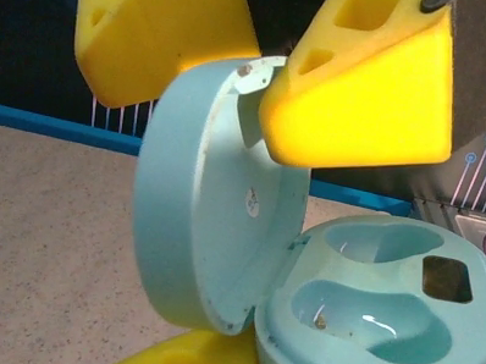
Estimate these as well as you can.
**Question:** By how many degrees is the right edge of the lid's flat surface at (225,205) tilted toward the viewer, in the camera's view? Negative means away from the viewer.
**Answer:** -68

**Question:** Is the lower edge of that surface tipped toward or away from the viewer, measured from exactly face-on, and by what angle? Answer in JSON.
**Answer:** {"direction": "away", "degrees": 3}

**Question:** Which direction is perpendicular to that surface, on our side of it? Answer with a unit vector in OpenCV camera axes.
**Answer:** x=0.94, y=0.01, z=-0.34

